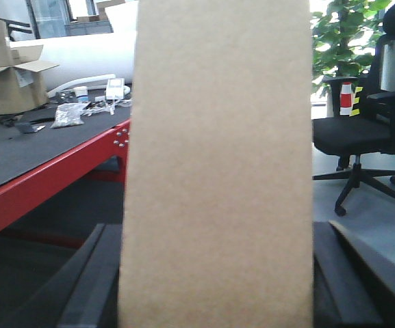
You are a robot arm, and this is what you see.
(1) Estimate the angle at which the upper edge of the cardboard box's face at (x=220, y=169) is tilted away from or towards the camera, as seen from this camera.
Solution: 1 deg away from the camera
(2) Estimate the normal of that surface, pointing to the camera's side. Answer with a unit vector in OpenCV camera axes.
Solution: x=-0.05, y=-0.04, z=-1.00
